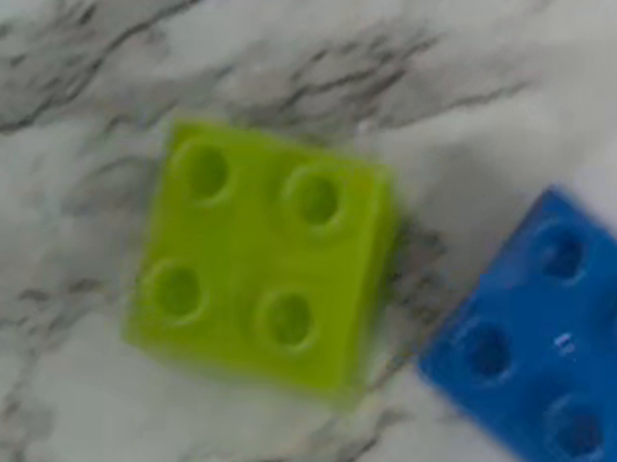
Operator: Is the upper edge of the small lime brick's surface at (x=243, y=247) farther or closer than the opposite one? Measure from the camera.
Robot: farther
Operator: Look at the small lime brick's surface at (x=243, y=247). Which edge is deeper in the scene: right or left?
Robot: left
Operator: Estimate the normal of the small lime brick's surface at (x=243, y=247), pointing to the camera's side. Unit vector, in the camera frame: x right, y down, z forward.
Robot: (-0.18, -0.19, -0.97)
